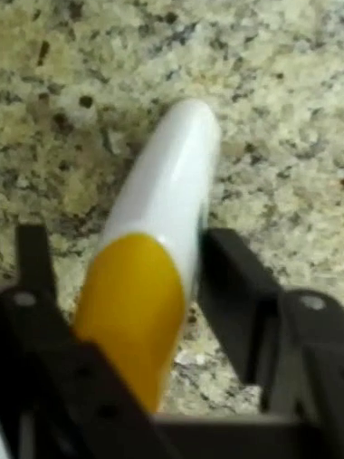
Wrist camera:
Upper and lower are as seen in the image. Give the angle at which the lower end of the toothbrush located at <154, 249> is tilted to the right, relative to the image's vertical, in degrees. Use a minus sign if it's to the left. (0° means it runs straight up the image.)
-14
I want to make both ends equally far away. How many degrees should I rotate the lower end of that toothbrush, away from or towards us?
turn it away from us by 50°
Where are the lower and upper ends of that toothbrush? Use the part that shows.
<116, 401> and <191, 98>
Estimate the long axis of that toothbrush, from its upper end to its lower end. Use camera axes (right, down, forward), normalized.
x=-0.14, y=0.64, z=-0.75
